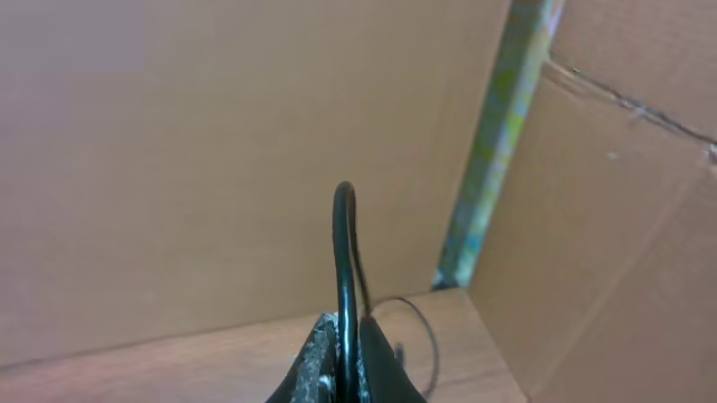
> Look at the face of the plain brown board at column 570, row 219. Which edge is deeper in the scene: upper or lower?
lower
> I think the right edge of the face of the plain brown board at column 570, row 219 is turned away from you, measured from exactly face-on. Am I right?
no
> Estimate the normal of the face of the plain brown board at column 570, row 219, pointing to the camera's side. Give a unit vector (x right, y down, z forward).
[-0.97, 0.12, -0.19]
